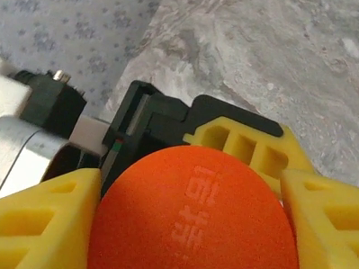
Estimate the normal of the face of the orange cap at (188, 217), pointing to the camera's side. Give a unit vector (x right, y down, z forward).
x=-0.11, y=-0.28, z=-0.95

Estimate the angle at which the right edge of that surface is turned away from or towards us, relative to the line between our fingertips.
5 degrees towards

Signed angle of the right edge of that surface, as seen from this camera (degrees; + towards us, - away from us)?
5

